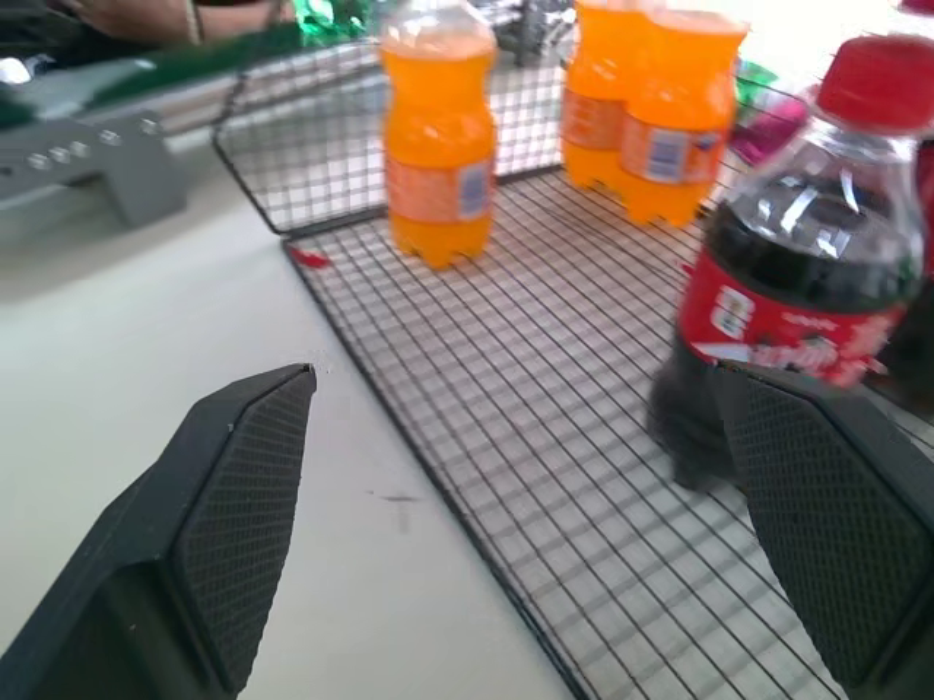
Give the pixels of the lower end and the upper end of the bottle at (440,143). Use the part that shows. (440,269) and (439,0)
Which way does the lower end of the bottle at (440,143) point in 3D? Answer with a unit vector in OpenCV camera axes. [-0.02, 0.80, 0.60]
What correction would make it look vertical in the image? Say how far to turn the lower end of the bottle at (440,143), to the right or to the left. 0°
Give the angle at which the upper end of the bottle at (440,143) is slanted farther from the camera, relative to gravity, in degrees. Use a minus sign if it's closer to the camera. 5
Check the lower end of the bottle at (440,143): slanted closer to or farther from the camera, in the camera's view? farther from the camera
